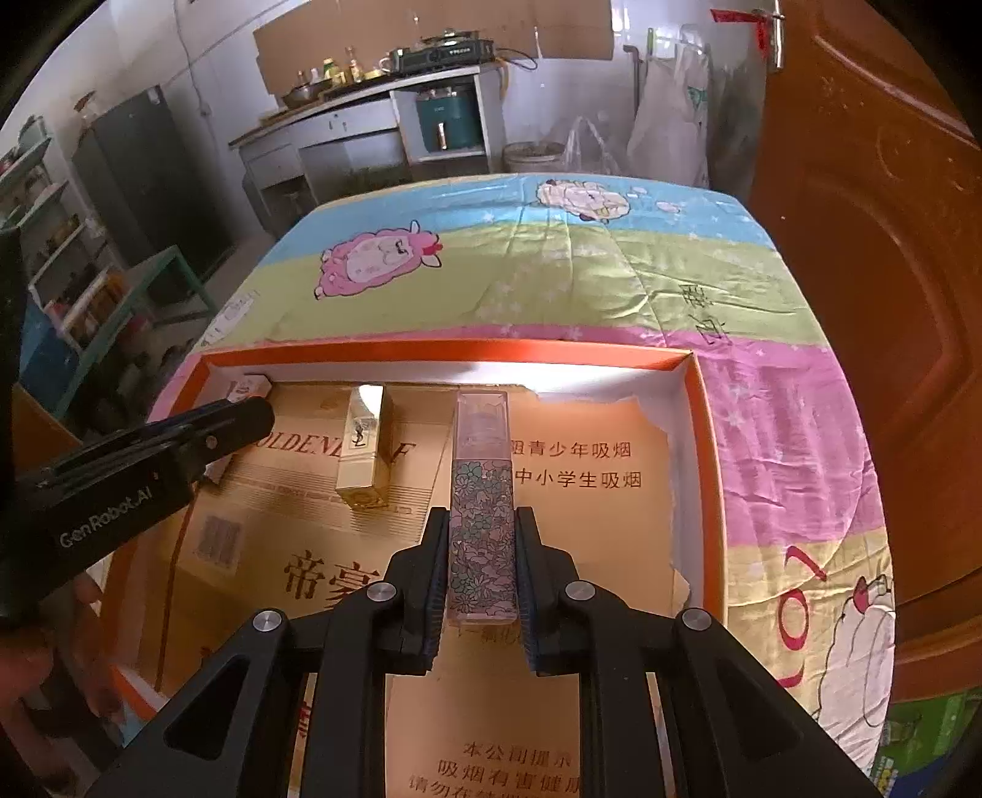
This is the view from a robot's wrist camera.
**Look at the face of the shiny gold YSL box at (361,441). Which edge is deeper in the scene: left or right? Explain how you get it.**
Normal (right, down, forward): x=-0.12, y=-0.63, z=-0.77
Result: Left.

